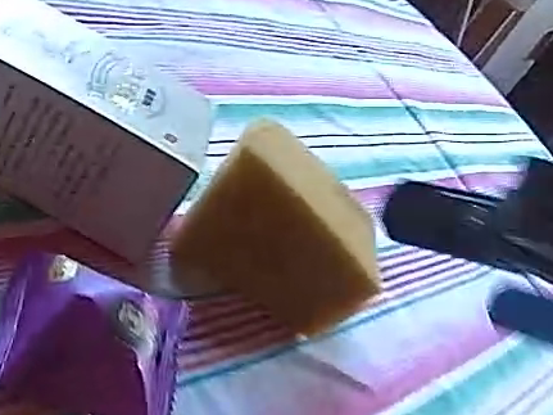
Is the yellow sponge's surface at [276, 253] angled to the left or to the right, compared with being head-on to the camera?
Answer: To the left.
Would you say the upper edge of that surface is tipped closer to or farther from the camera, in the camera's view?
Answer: Closer to the camera.
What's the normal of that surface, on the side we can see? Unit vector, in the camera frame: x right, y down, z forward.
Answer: [-0.12, 0.48, -0.87]
